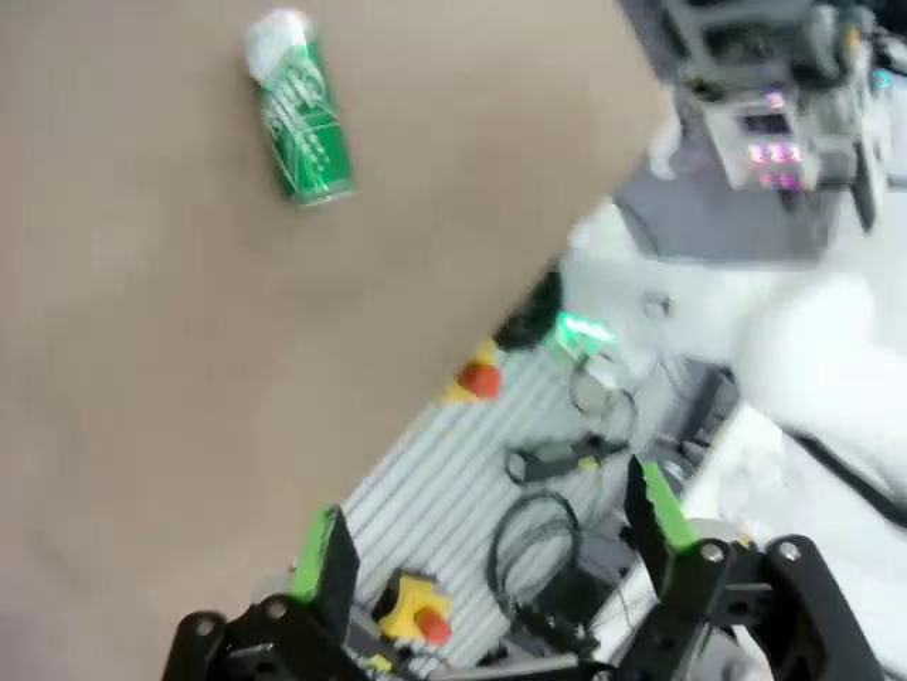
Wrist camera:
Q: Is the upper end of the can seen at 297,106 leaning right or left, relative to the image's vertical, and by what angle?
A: 15° left.
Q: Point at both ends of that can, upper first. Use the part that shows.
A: 273,10 and 325,201
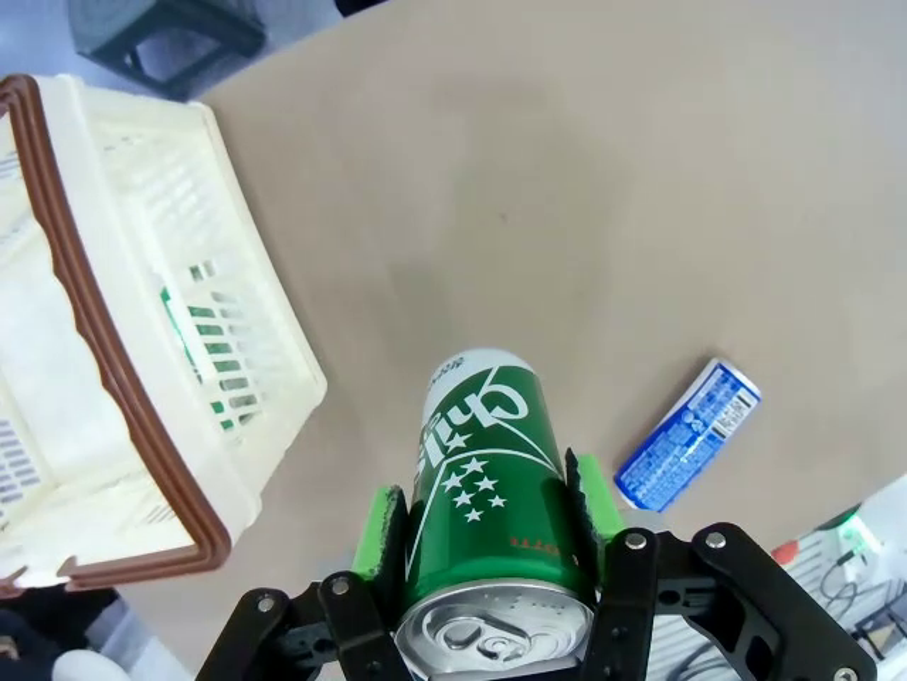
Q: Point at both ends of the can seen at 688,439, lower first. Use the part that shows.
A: 631,503 and 742,372
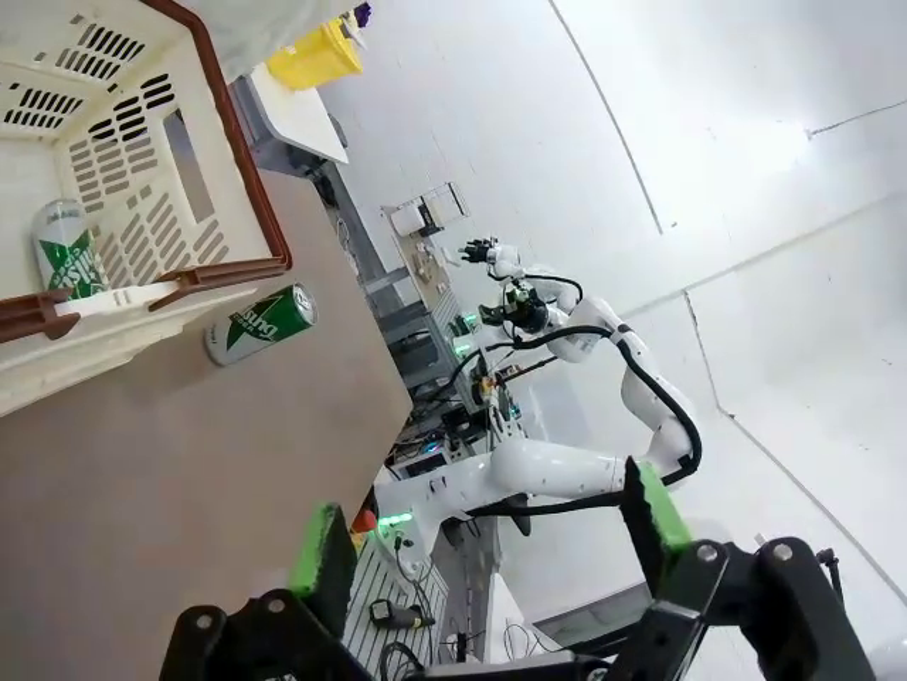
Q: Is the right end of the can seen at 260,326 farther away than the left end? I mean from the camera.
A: No.
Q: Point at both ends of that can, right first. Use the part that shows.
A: 312,301 and 208,352
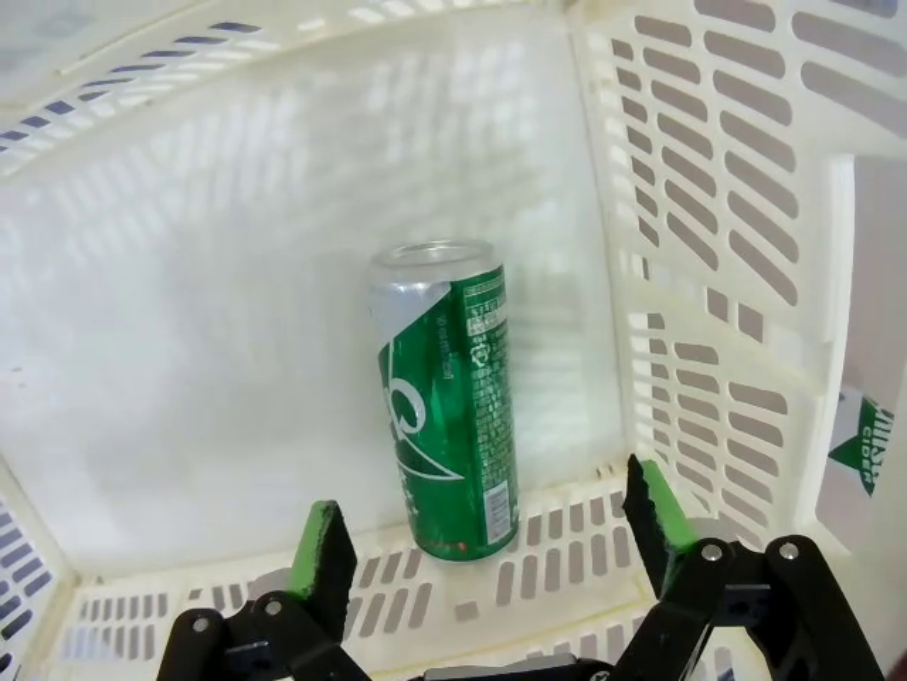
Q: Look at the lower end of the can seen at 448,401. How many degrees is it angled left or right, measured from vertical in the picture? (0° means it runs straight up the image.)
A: 6° right.
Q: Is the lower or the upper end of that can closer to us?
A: The upper end.
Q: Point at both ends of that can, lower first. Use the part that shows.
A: 465,560 and 432,241
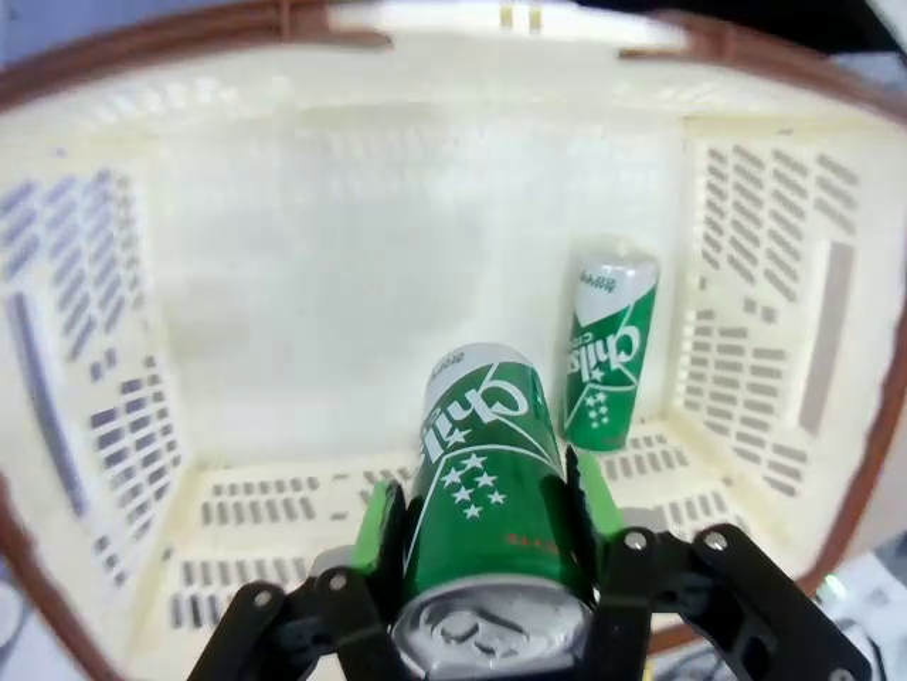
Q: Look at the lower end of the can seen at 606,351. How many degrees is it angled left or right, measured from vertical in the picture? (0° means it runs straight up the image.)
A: 10° left.
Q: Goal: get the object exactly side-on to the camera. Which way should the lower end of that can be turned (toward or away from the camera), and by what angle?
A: Turn it 21° toward the camera.
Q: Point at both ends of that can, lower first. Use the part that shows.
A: 587,450 and 622,251
